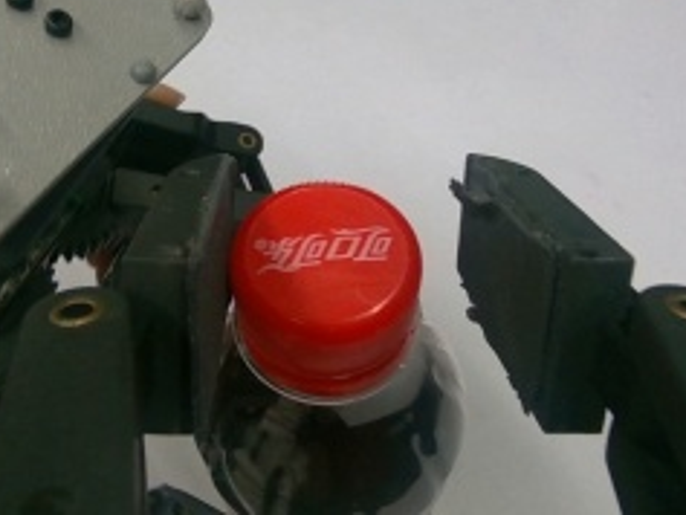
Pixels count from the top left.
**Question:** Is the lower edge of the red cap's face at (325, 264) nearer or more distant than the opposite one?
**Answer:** Nearer.

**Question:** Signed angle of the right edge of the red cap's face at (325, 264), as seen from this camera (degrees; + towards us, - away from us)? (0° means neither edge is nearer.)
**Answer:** 0

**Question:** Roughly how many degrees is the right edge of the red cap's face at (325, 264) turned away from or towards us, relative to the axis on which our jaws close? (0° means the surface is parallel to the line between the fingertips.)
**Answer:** Towards us by 3°.

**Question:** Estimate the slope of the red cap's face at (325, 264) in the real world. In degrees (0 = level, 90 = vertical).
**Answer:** 6°.

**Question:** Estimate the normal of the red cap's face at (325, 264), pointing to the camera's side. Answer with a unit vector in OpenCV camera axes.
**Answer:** [0.02, -0.57, -0.82]

